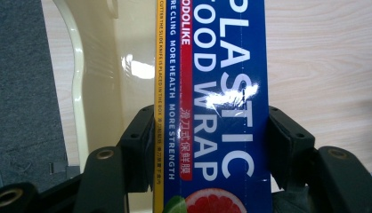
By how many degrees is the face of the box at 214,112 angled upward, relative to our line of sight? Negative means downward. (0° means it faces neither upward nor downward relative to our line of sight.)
5
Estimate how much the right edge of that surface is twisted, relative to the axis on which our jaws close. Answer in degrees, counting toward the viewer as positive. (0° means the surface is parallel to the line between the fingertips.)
-4
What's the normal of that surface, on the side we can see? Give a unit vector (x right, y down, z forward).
x=0.06, y=-0.11, z=-0.99
